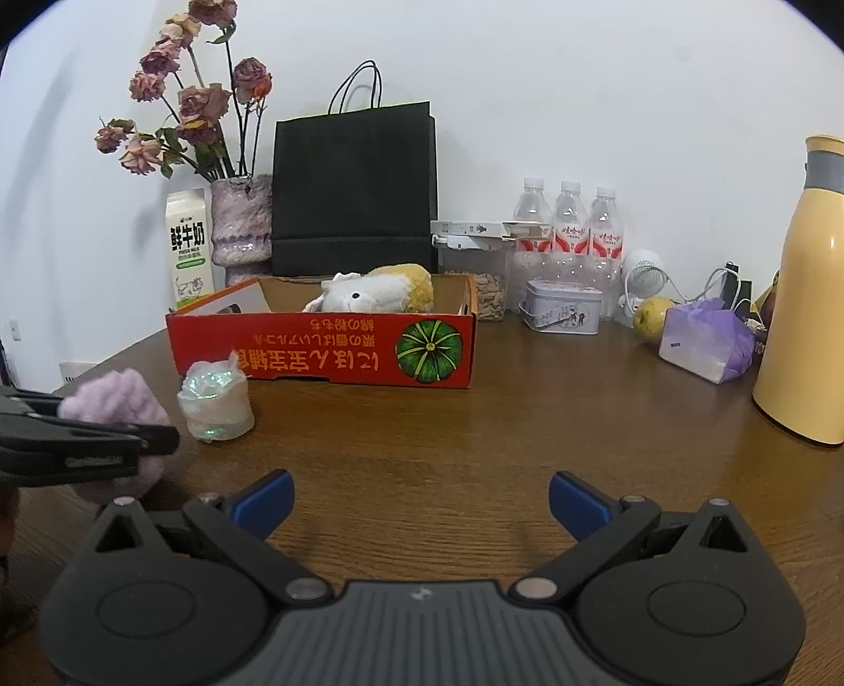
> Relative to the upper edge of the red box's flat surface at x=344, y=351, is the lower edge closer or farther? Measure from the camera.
Farther.
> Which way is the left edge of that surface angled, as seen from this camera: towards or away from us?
Away from us.
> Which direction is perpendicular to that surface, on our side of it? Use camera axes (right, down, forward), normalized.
[-0.09, 0.37, -0.93]
